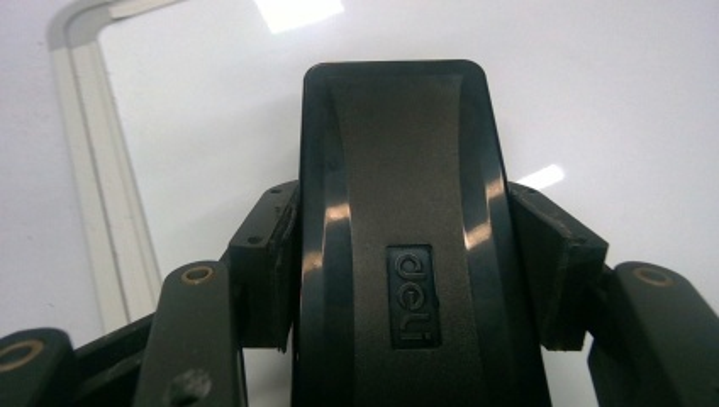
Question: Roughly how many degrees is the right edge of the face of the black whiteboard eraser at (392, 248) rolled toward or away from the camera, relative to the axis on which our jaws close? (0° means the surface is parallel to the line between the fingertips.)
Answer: 0°

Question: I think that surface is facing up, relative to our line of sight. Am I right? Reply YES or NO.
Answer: YES

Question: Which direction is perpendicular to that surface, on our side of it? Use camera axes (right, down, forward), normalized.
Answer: x=0.00, y=-0.41, z=-0.91

